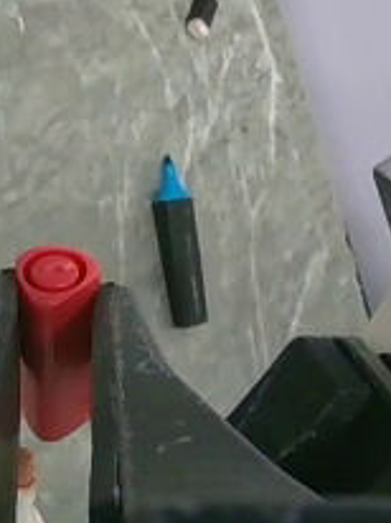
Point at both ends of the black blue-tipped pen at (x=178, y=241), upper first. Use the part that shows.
(x=165, y=156) and (x=192, y=326)
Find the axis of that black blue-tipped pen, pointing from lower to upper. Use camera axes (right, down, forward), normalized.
(-0.15, -0.99, -0.03)
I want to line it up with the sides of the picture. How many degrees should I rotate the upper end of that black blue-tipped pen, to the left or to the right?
Turn it 9 degrees right
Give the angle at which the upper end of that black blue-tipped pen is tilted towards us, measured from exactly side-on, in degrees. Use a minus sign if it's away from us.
1
